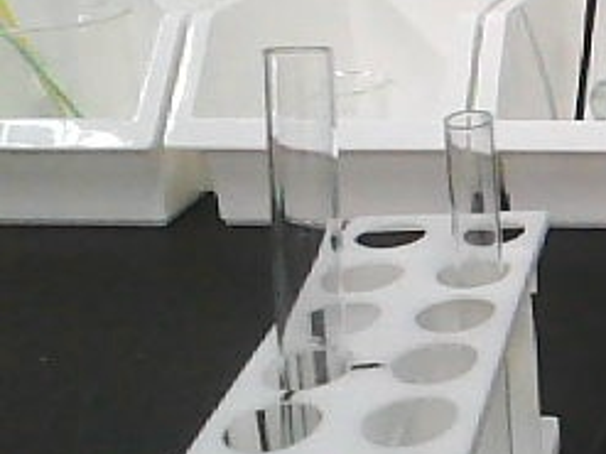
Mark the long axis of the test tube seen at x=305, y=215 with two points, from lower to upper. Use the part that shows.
x=308, y=387 and x=301, y=47
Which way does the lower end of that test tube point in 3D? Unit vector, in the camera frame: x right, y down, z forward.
x=0.04, y=0.99, z=0.12
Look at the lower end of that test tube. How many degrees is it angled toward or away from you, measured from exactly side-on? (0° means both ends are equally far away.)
6 degrees away.
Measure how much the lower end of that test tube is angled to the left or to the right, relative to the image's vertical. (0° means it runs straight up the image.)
1 degree right.
